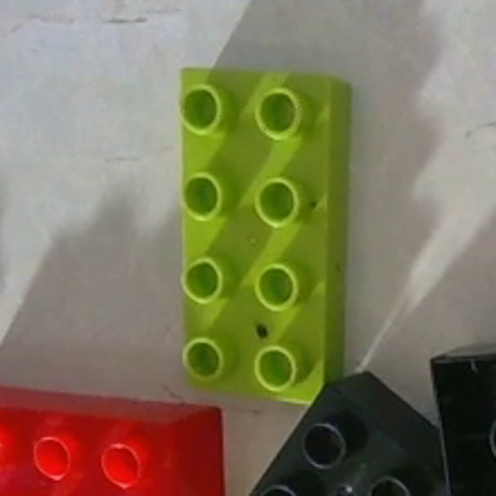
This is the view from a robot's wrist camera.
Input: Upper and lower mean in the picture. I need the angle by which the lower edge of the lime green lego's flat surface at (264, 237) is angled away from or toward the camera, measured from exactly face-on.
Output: 1° away
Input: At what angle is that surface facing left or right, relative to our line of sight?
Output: 26° left
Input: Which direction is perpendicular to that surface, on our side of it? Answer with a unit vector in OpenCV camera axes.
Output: (-0.45, 0.03, -0.89)
